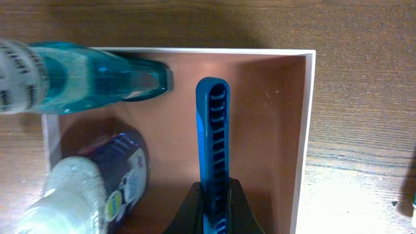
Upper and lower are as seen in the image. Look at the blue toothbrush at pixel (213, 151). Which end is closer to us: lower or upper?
Upper.
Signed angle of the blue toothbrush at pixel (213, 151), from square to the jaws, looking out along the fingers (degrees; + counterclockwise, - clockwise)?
2
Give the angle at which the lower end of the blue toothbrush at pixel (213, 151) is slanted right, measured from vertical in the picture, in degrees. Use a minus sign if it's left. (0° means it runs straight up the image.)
1
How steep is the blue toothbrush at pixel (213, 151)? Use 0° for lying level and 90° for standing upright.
3°.
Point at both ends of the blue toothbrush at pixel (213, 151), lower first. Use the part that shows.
(215, 233) and (212, 77)
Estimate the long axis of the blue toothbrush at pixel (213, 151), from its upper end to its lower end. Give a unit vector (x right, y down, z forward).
x=0.03, y=0.98, z=0.19
